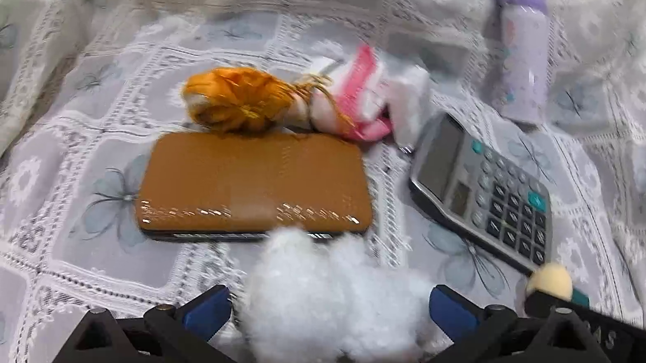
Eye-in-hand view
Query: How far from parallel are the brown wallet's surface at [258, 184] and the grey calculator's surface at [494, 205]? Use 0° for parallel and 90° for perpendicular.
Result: 3°
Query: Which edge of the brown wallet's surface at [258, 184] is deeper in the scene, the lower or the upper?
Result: upper
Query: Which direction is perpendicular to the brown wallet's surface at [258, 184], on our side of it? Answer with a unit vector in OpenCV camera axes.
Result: x=0.17, y=-0.56, z=-0.81
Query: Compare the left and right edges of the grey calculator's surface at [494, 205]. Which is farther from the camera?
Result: right
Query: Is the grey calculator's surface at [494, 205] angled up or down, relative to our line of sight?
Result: up
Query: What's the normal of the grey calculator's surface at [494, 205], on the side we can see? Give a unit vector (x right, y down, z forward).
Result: x=0.18, y=-0.60, z=-0.78
